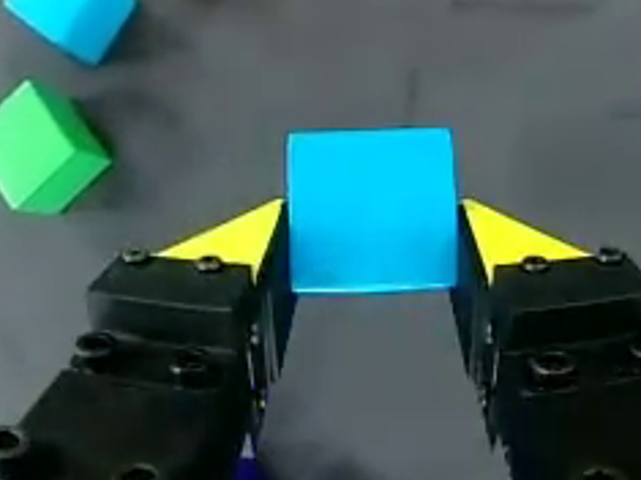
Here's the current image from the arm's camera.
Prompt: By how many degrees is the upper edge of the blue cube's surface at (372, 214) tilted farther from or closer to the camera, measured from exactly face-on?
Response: farther from the camera by 3°

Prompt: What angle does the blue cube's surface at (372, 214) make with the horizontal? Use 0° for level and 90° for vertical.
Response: 3°

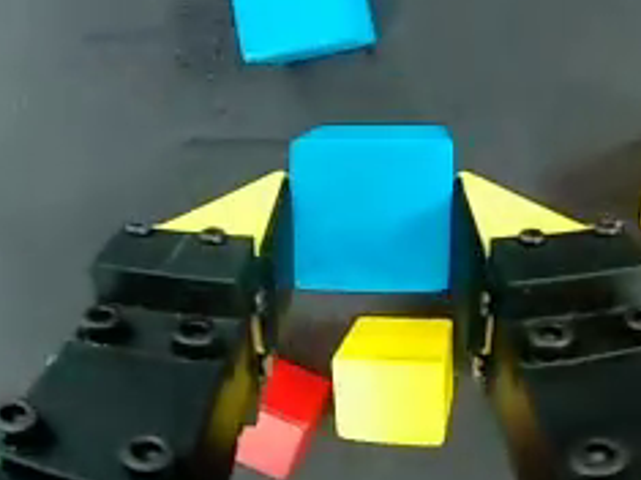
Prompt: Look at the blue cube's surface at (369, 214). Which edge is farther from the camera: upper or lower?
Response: the lower edge

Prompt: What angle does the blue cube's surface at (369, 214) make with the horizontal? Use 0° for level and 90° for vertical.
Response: 6°

